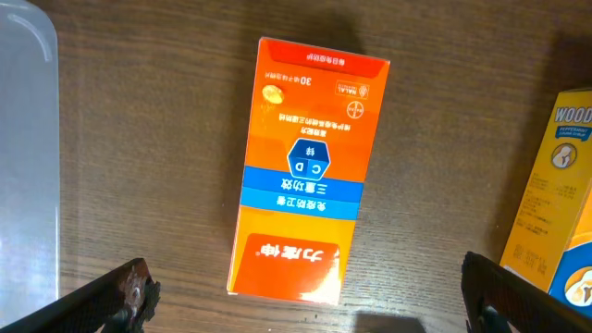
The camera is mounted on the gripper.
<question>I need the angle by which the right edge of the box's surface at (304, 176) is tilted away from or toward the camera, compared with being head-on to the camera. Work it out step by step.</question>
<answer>Normal (right, down, forward): (0.05, 0.18, -0.98)
Result: away by 5°</answer>
